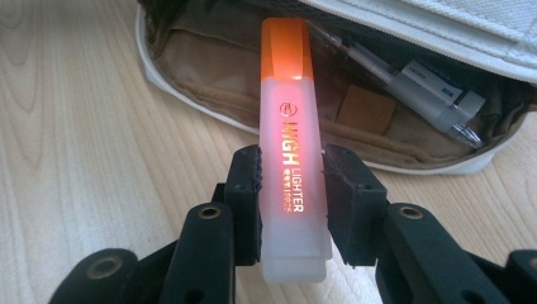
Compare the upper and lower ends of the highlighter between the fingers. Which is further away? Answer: the upper end
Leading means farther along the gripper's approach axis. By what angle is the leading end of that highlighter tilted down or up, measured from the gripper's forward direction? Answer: 46 degrees up
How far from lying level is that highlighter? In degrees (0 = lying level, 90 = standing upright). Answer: 2 degrees
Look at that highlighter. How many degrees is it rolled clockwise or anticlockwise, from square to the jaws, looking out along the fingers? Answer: 1 degree anticlockwise
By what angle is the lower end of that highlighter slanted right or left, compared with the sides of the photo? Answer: 3 degrees right
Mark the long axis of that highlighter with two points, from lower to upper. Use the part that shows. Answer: (297, 282) and (282, 17)
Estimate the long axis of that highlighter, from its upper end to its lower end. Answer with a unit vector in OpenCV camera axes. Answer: [0.02, 0.90, -0.44]
